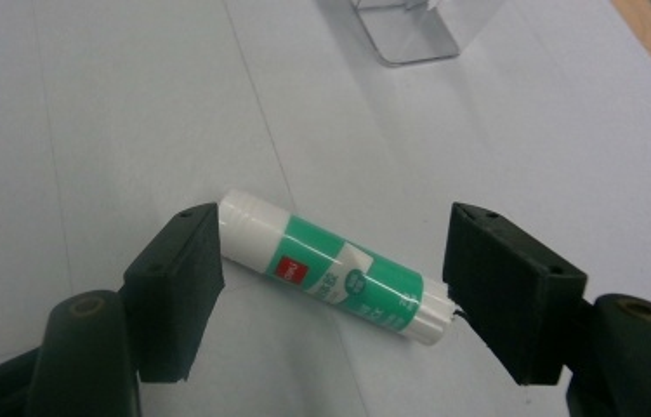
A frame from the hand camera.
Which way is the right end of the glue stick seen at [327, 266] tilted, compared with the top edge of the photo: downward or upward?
down
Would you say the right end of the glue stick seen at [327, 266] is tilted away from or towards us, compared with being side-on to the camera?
away
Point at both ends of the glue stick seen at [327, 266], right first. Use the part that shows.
[448, 325] and [216, 212]
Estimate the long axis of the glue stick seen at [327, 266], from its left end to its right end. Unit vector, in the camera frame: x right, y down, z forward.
x=0.89, y=0.44, z=0.09
